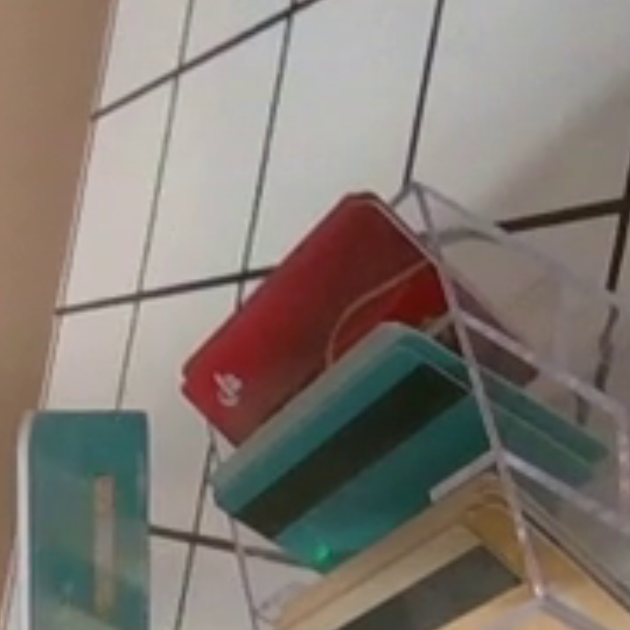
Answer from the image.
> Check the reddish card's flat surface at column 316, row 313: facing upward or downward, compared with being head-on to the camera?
downward
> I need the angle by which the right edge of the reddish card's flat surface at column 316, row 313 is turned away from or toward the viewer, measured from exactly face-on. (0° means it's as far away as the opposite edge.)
toward the viewer by 44°
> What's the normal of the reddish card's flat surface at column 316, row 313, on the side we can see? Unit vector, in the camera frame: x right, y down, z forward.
[-0.69, 0.19, -0.70]
